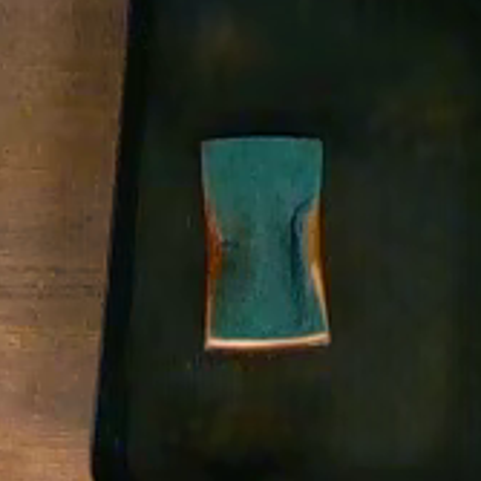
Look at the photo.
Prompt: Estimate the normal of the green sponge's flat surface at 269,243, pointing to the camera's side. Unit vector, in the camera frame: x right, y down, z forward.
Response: x=-0.01, y=-0.12, z=-0.99

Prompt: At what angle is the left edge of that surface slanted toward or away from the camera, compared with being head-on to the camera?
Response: 1° toward the camera.

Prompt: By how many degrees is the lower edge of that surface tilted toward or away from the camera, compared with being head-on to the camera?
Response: 7° toward the camera.

